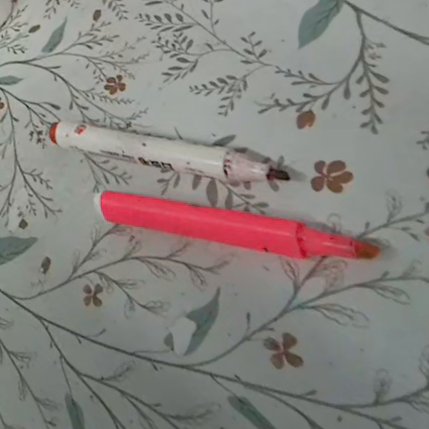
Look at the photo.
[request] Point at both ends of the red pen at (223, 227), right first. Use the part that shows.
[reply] (378, 254) and (95, 204)
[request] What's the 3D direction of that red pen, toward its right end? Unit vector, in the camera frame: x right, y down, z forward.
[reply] x=0.91, y=0.05, z=-0.42
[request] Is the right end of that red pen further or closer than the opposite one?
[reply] Closer
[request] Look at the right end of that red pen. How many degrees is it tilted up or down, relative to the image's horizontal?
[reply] Down by 10°
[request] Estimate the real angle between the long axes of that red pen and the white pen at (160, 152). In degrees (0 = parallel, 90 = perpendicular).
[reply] 5°
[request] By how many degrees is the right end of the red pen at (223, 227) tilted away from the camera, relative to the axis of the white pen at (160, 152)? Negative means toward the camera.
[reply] 1
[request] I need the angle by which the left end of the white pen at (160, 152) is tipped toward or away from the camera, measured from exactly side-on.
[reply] Away by 30°
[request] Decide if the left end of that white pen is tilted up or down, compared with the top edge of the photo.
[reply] Up
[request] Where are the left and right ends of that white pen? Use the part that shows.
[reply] (49, 130) and (289, 177)
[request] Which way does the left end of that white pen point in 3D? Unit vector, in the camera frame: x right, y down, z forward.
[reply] x=-0.89, y=-0.14, z=0.44
